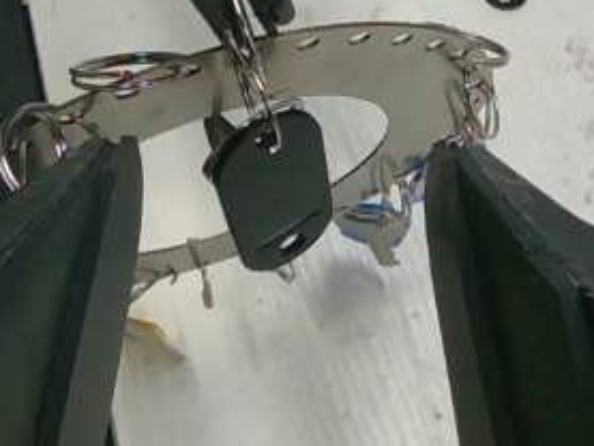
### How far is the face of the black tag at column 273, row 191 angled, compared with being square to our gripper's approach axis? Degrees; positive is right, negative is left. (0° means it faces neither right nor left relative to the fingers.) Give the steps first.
Normal (right, down, forward): (0.47, 0.62, -0.63)
Fingers: (0.00, -0.87, 0.49)
Result: 29

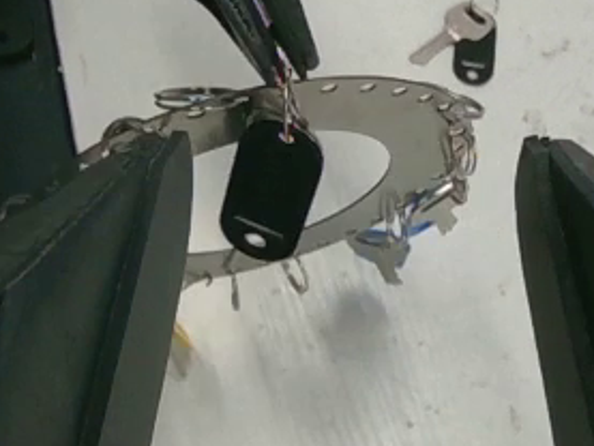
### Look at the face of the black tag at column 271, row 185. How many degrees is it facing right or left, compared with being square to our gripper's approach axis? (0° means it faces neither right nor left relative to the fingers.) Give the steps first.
Normal (right, down, forward): (0.02, 0.53, -0.85)
Fingers: (0.04, -0.88, 0.48)
Result: right by 6°

